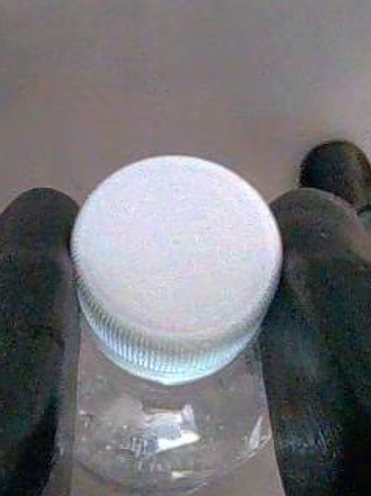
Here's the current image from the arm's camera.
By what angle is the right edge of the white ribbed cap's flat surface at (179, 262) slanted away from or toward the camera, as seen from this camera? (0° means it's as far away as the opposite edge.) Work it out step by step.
Normal (right, down, forward): (0.05, -0.42, -0.90)
Result: 3° away
